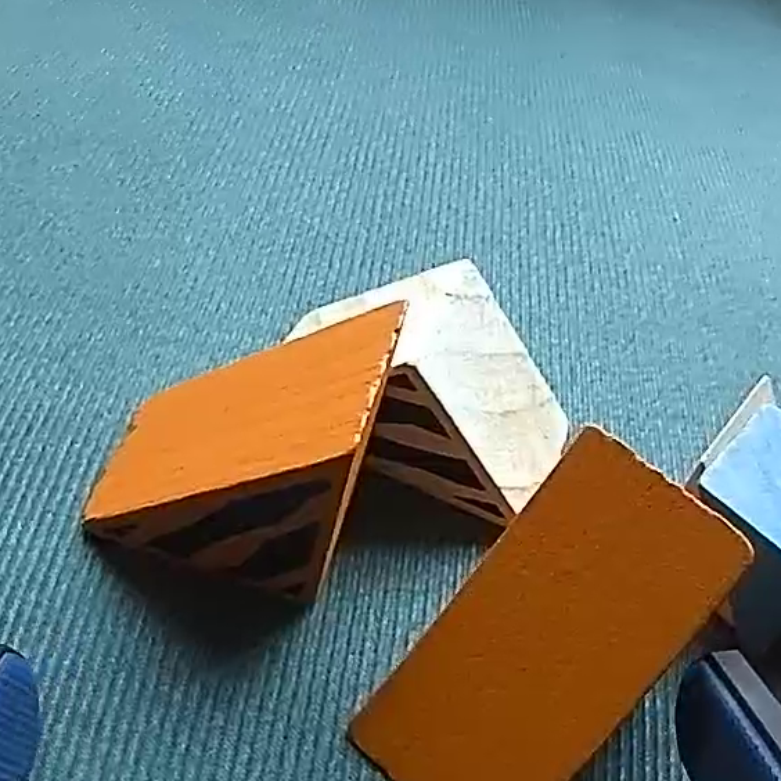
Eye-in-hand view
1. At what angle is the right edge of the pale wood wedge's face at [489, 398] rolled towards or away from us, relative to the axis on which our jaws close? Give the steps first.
Normal (right, down, forward): x=0.76, y=-0.21, z=-0.61
Line between the fingertips: x=1.00, y=0.01, z=0.06
Result: away by 46 degrees
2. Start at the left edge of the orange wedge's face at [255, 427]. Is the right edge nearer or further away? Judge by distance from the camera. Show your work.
Normal (right, down, forward): x=-0.55, y=-0.66, z=-0.52
Result: nearer
